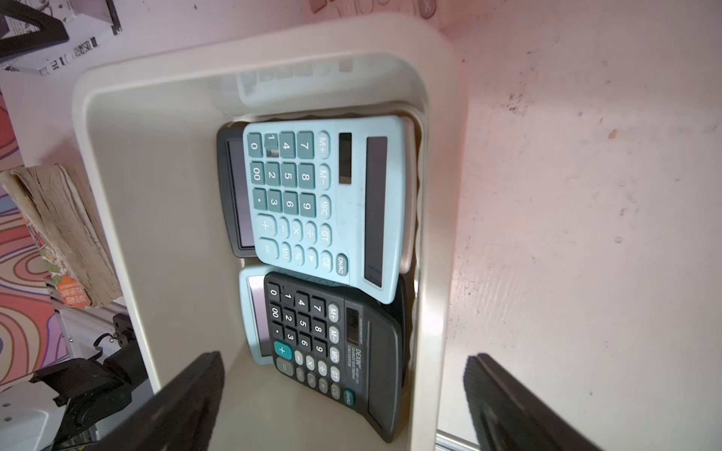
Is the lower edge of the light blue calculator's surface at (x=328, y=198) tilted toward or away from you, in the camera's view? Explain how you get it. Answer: Normal (right, down, forward): x=-0.38, y=0.29, z=-0.88
Result: Away.
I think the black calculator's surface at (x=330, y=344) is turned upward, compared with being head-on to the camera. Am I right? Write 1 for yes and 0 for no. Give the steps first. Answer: Normal (right, down, forward): x=-0.40, y=0.26, z=-0.88
Result: 0
